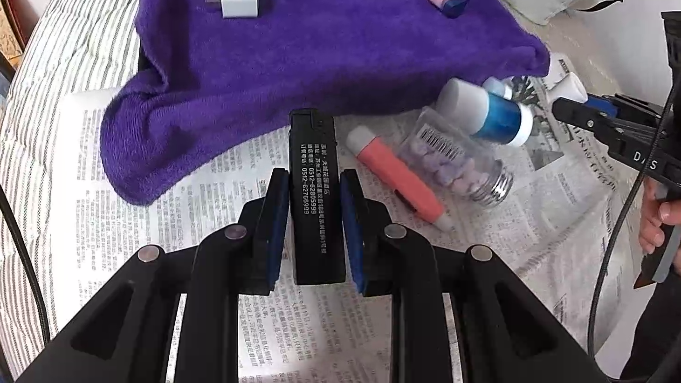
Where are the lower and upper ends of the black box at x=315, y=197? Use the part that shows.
x=323, y=284 and x=308, y=108
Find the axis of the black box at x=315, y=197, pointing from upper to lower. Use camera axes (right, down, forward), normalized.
x=0.11, y=0.97, z=-0.21
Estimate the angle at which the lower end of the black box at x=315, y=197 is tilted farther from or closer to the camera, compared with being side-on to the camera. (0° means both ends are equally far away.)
closer to the camera by 13 degrees
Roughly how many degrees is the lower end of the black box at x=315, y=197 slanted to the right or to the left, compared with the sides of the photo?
to the right by 5 degrees
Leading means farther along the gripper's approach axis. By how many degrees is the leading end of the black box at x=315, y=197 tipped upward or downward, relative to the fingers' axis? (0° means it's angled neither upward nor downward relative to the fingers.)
upward by 45 degrees
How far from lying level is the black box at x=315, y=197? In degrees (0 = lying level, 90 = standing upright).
1 degree
